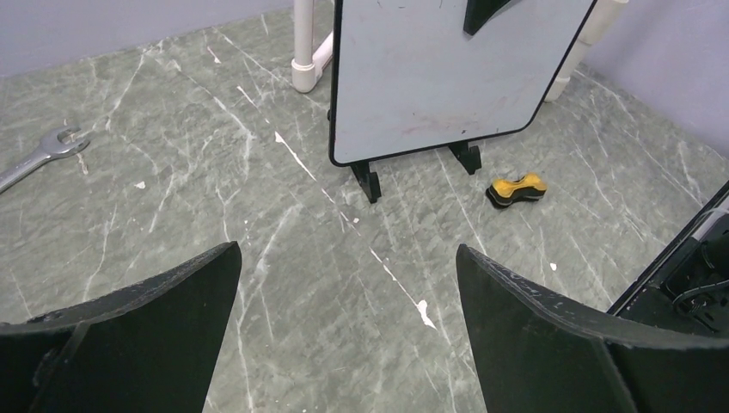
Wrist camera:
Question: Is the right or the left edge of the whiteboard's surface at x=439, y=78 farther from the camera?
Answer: right

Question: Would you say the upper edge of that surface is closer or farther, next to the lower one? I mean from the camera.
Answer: closer

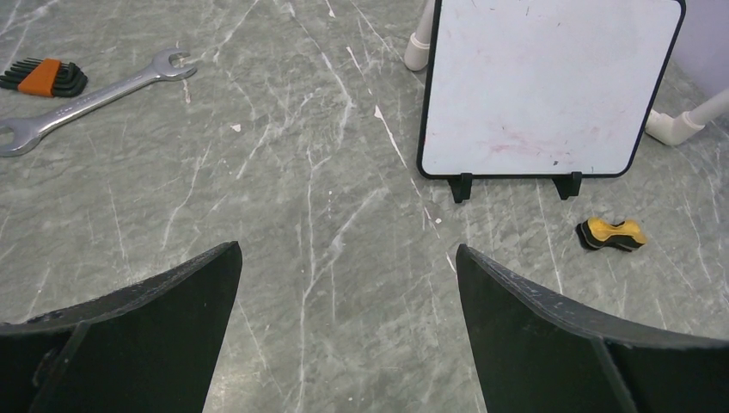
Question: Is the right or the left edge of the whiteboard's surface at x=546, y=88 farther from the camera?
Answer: right

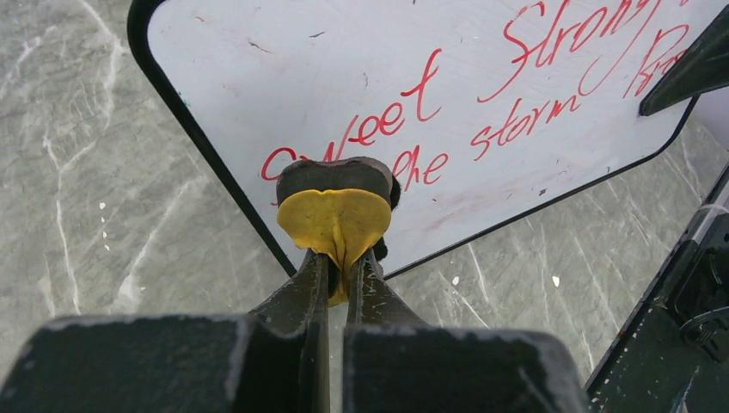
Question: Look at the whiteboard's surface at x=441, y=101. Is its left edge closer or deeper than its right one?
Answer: closer

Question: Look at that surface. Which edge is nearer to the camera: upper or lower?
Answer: upper

